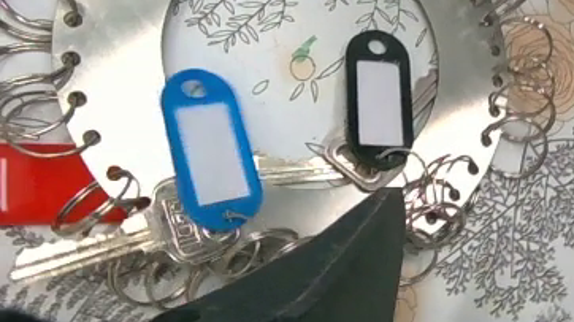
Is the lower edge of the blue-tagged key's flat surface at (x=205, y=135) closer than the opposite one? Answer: Yes
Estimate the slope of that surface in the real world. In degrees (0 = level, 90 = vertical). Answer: 14°
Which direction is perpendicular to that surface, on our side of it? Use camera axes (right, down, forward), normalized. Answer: [0.21, -0.30, -0.93]
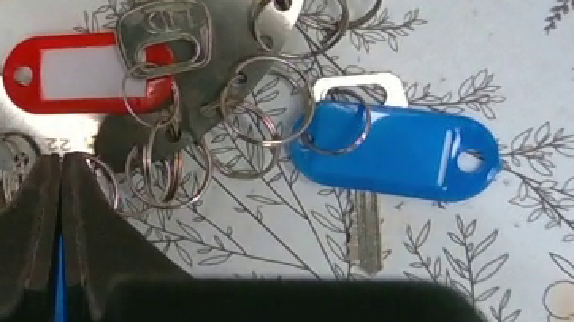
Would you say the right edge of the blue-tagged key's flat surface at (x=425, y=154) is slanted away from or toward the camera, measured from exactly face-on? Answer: Away
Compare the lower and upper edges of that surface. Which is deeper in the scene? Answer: Lower
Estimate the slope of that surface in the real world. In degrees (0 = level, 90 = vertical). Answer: 9°
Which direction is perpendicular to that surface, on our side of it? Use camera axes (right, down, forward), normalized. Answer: [0.20, 0.15, -0.97]
